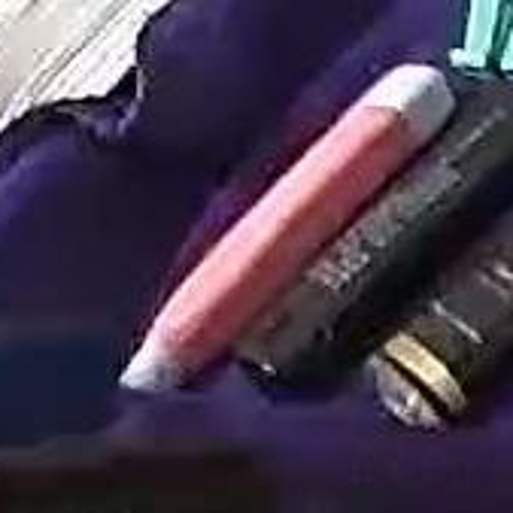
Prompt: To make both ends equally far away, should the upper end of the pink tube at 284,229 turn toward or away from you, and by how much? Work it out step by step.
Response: Ends: upper 438,73; lower 137,392
Axis, lower to upper (right, down, forward): (0.65, -0.68, 0.33)
Result: Turn it 21° toward me.

